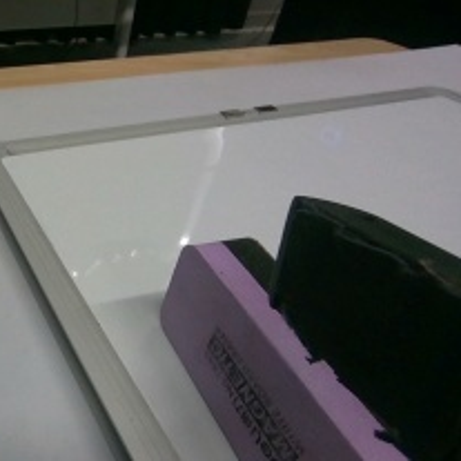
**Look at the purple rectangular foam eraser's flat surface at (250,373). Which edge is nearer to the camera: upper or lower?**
Upper

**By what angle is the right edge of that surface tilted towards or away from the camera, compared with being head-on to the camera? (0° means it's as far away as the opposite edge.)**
53° towards

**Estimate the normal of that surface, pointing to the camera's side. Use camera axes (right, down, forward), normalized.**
(-0.79, 0.08, -0.61)

